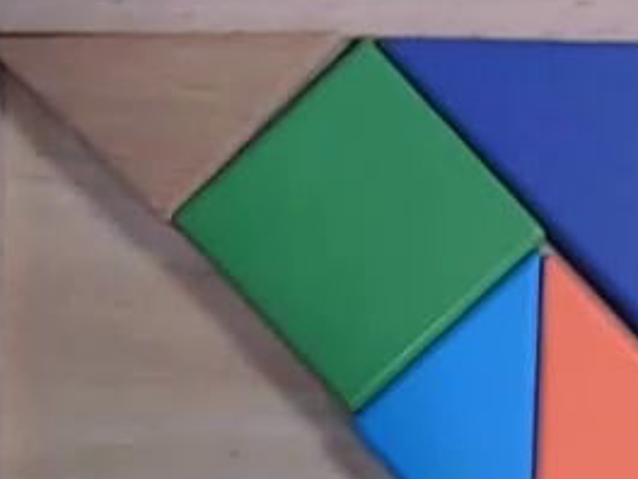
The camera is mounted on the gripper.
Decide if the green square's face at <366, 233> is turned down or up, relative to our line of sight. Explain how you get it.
Normal (right, down, forward): x=-0.20, y=-0.22, z=-0.96
Result: up

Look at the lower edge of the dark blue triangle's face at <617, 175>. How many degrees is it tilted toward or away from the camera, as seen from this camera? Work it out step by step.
Normal (right, down, forward): x=-0.15, y=-0.22, z=-0.96
Result: 16° toward

